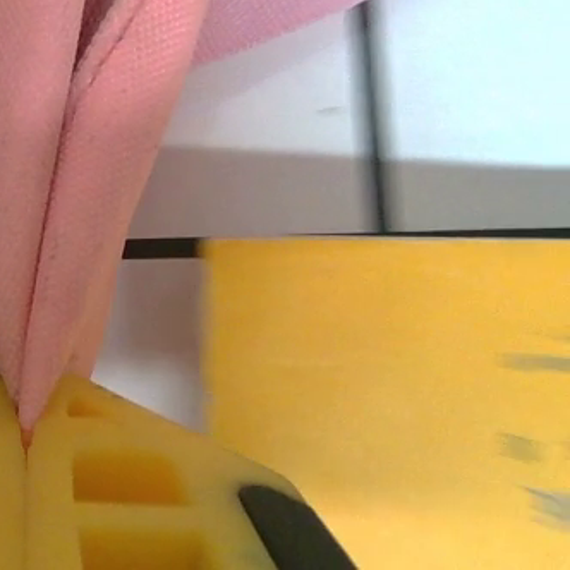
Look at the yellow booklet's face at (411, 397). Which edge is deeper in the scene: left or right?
The right edge

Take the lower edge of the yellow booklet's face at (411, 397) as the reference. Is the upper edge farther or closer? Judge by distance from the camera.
Closer

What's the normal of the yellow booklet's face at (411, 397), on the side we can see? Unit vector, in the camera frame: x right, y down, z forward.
[0.12, 0.12, -0.99]

